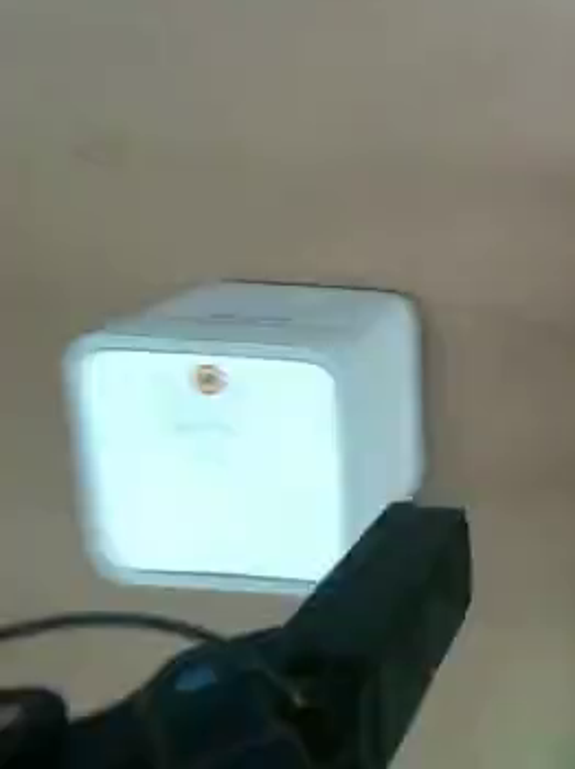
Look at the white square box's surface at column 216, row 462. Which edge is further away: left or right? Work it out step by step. Normal (right, down, forward): [-0.43, 0.38, -0.82]
Result: The left edge.
